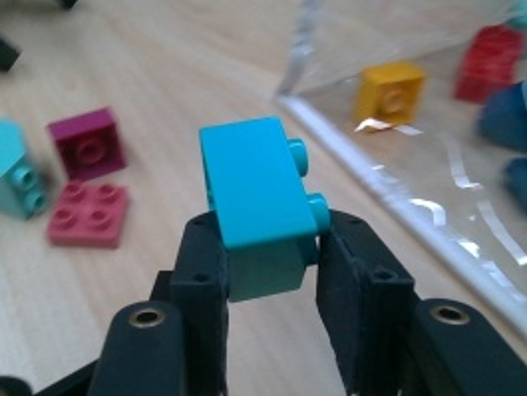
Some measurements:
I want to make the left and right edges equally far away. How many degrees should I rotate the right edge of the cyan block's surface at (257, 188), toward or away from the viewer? 0°
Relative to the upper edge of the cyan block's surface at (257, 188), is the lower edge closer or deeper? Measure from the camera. Closer
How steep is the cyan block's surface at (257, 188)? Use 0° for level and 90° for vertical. 10°
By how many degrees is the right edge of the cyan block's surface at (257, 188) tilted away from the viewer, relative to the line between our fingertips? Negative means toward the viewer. -3
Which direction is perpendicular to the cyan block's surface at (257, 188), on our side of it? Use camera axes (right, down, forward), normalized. x=0.01, y=-0.53, z=-0.85
